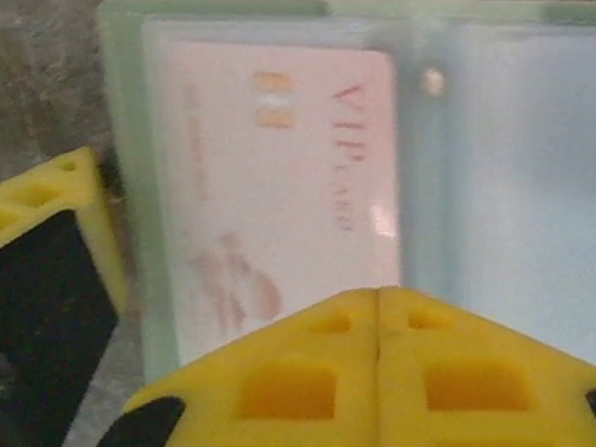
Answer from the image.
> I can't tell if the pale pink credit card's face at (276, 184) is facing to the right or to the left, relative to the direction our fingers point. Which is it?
left
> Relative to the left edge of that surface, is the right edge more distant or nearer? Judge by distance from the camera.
nearer
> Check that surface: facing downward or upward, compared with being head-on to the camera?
down
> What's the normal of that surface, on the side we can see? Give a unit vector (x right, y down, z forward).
(-0.54, 0.38, -0.76)
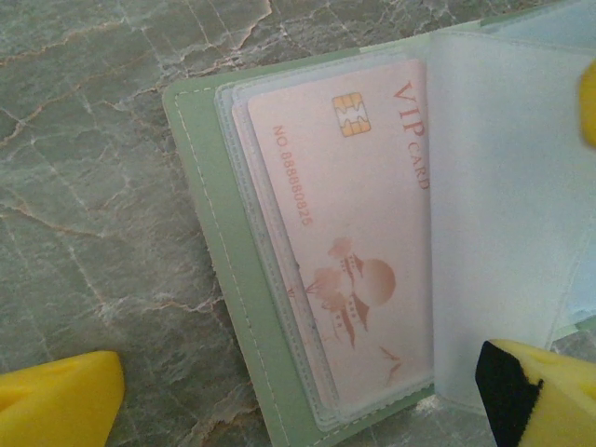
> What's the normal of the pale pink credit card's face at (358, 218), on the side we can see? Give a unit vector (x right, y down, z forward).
(0.25, -0.03, -0.97)
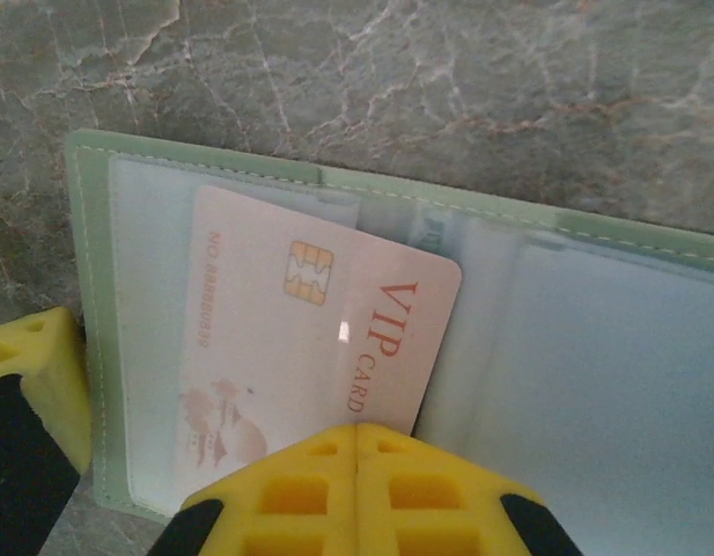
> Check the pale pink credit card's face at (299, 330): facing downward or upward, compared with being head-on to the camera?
down
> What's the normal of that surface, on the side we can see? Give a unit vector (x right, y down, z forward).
(-0.32, 0.25, -0.91)
